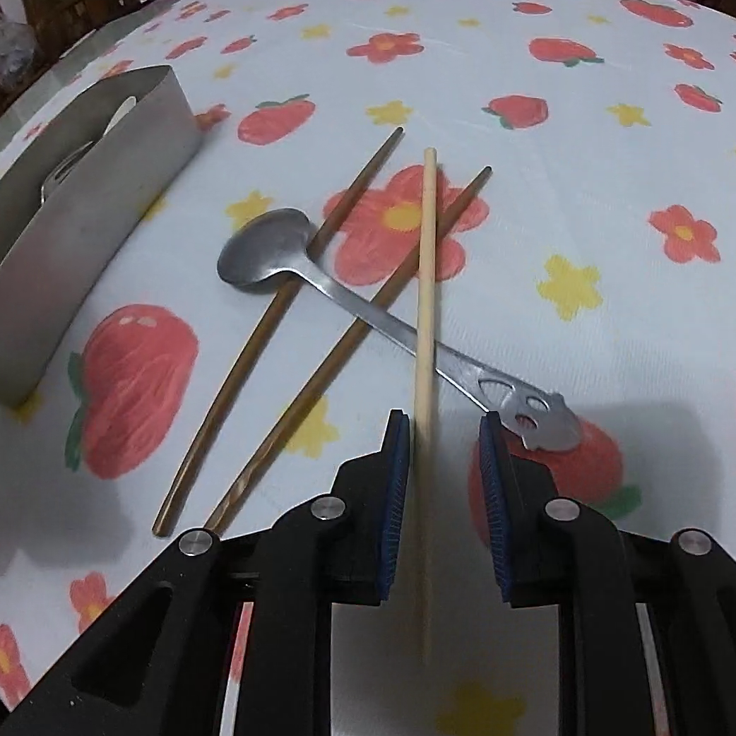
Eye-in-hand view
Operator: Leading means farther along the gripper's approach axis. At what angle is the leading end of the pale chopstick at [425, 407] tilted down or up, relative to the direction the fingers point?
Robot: up by 47 degrees
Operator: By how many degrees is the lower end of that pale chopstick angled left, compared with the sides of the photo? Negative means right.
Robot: 1
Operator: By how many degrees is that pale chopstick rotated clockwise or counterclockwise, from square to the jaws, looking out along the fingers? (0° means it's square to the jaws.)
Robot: 0 degrees
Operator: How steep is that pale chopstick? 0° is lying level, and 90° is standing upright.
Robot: 2 degrees
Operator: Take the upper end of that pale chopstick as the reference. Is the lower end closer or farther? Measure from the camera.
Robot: closer
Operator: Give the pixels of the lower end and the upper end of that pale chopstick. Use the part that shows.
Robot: [424, 664] and [430, 147]
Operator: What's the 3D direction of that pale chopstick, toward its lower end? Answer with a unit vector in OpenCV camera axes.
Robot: [-0.07, 0.93, -0.37]
